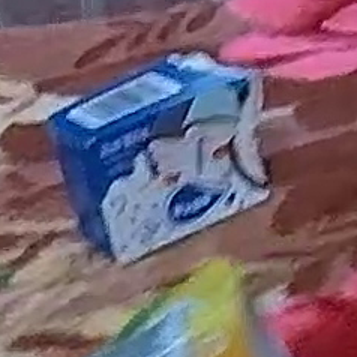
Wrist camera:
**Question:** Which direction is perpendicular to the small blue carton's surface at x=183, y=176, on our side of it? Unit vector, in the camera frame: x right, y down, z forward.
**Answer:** [0.43, 0.21, -0.87]

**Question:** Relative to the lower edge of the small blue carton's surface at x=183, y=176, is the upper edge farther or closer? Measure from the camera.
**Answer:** closer

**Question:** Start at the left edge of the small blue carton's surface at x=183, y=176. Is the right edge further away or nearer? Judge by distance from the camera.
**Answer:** further away

